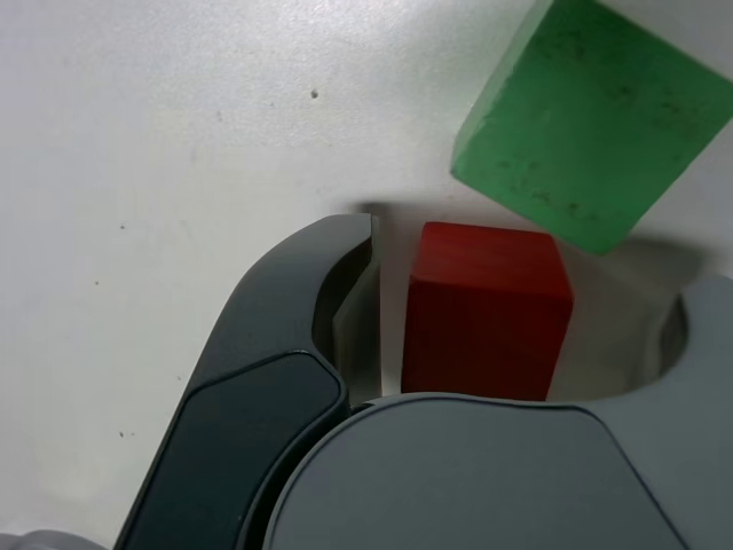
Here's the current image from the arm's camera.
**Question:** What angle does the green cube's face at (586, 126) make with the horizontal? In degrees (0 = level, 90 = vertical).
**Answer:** 2°

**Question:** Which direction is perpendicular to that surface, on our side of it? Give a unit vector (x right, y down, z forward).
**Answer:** (-0.21, 0.45, -0.87)

